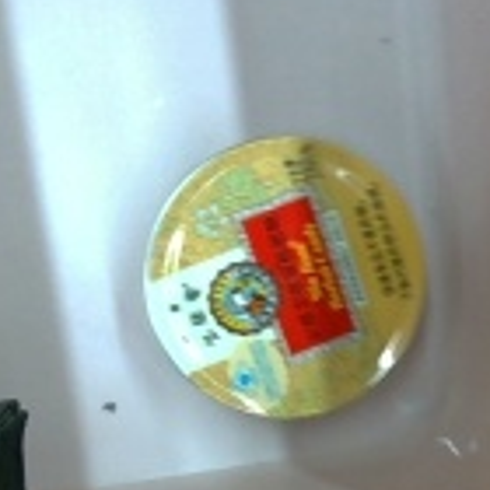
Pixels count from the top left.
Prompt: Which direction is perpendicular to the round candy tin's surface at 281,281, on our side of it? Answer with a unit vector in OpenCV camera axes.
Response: x=0.08, y=-0.01, z=-1.00

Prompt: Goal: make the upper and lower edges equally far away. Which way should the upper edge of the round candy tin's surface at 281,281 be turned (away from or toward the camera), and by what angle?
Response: turn it 2° away from the camera

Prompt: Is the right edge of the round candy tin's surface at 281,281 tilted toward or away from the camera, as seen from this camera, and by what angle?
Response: 7° away

